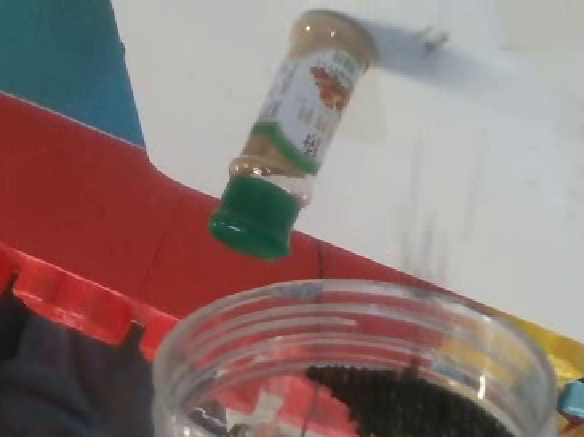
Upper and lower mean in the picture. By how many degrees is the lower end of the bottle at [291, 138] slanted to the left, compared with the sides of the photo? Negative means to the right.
24
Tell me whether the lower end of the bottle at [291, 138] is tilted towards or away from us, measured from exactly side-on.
Towards
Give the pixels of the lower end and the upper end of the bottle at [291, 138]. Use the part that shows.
[242, 251] and [344, 16]
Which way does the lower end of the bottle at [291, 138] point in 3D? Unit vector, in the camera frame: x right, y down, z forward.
[-0.37, 0.89, -0.27]
